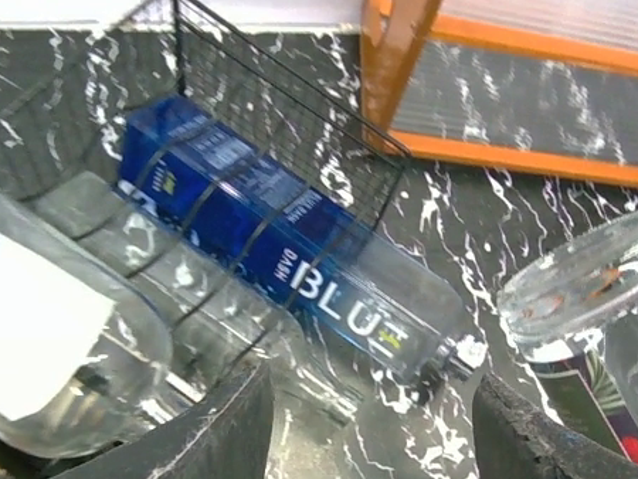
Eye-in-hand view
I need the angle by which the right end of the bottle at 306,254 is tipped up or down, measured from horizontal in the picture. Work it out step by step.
Ends: right 476,370; left 121,127
Result: Down by 34°
